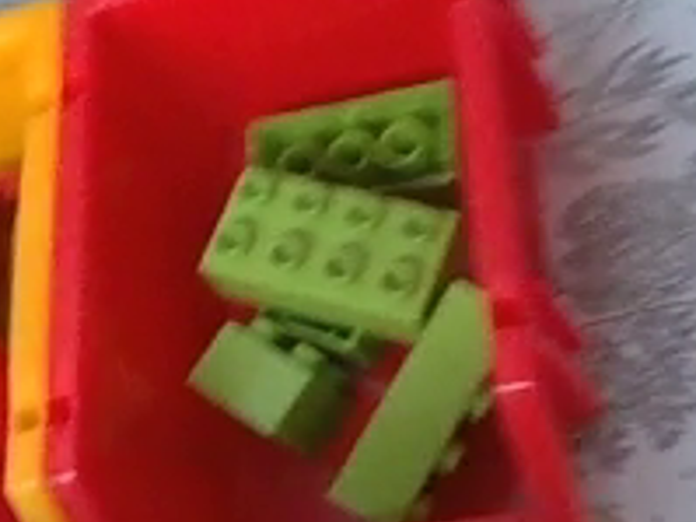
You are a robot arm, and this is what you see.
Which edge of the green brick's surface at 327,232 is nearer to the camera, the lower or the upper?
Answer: lower
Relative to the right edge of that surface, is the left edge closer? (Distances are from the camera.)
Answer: nope
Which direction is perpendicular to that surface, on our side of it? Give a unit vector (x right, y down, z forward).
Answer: (-0.30, -0.37, -0.88)
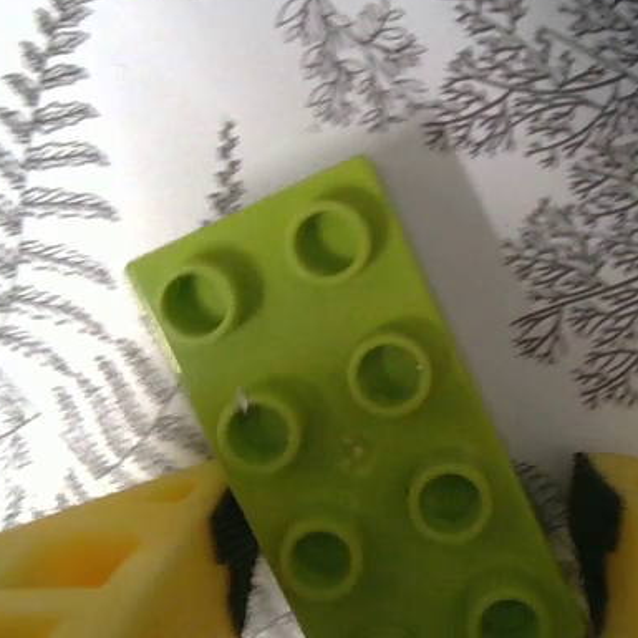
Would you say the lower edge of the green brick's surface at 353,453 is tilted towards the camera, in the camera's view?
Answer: nope
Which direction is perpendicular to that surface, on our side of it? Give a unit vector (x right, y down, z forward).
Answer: (-0.12, 0.20, -0.97)
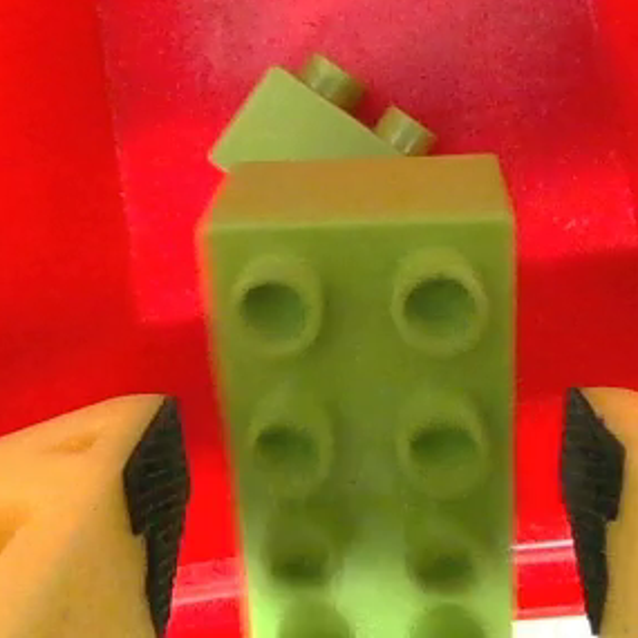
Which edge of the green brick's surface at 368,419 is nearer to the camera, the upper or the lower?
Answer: upper
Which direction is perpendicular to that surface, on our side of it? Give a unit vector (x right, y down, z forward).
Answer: (-0.09, 0.46, -0.88)
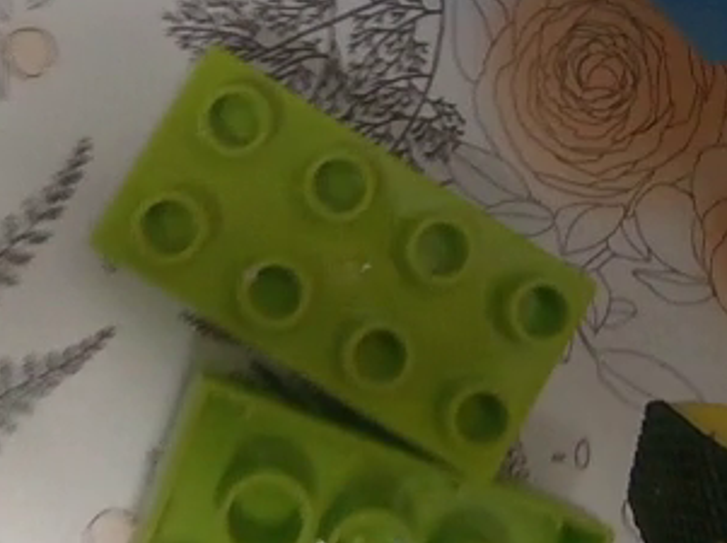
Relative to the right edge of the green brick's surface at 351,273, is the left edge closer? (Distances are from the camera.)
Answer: yep
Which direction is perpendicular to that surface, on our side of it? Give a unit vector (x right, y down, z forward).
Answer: (0.27, 0.14, -0.95)
